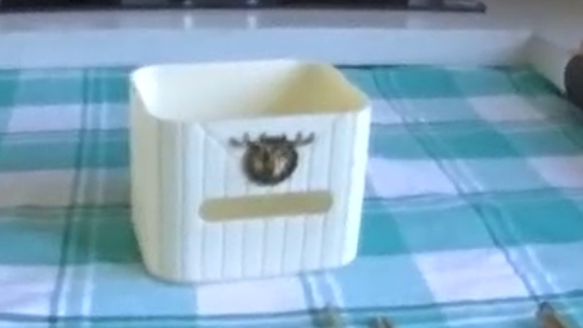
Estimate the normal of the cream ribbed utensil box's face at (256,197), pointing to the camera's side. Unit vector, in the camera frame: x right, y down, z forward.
x=0.28, y=0.40, z=-0.87
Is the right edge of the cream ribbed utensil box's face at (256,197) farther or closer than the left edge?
farther
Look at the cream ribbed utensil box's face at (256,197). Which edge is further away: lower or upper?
lower
